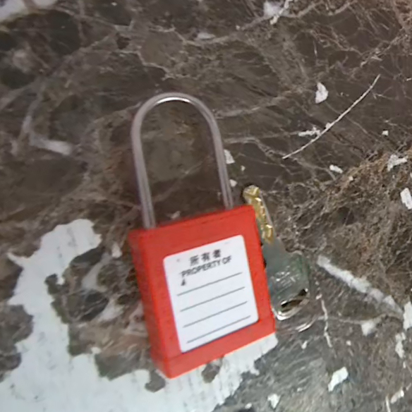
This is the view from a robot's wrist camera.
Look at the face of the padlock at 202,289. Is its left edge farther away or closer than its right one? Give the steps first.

Normal (right, down, forward): x=0.29, y=0.01, z=-0.96
Result: closer

